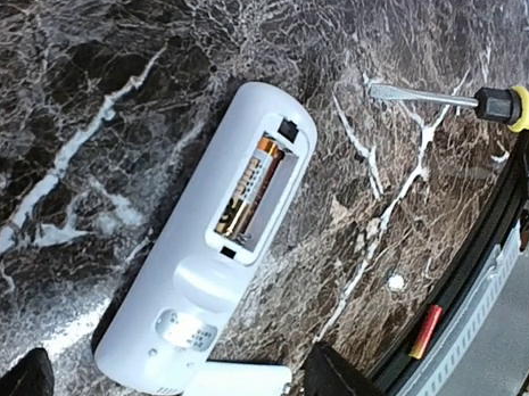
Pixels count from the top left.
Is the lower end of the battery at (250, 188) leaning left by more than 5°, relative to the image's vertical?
Yep.
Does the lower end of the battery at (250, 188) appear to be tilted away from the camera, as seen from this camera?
Nope.
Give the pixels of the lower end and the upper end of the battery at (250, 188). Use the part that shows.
(225, 237) and (275, 140)
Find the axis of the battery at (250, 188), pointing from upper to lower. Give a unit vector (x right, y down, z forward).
x=-0.45, y=0.88, z=-0.17
